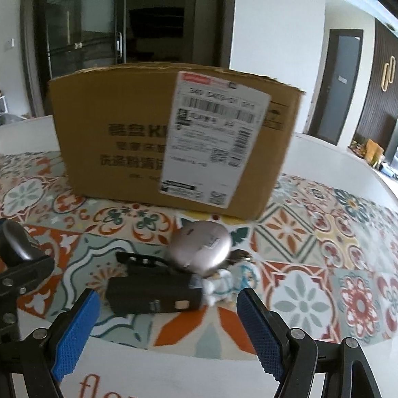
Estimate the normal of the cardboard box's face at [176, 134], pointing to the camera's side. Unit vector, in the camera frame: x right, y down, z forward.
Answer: [-0.08, 0.61, -0.79]
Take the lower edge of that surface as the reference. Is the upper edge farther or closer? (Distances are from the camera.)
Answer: closer
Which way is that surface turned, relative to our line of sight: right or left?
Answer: left
